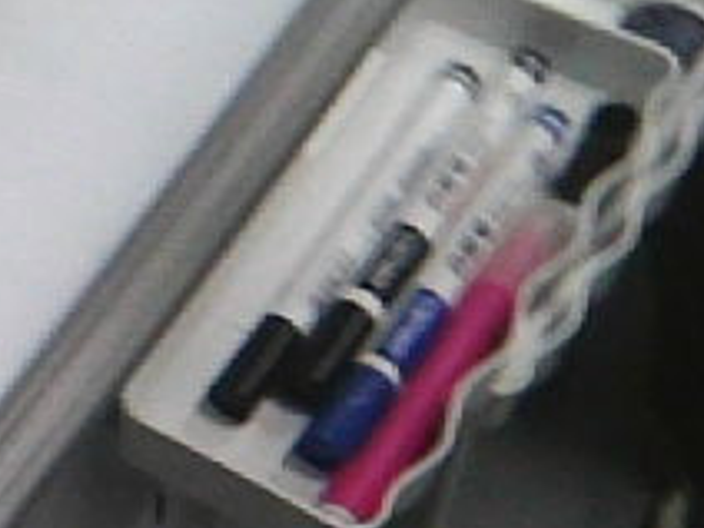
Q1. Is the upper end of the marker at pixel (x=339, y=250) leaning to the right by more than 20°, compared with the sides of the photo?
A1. Yes

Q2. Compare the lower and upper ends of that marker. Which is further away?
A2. Upper

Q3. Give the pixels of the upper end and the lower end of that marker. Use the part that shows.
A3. (x=472, y=67) and (x=219, y=416)

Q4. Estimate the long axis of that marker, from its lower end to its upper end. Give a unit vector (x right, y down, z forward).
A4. [0.45, -0.68, 0.58]

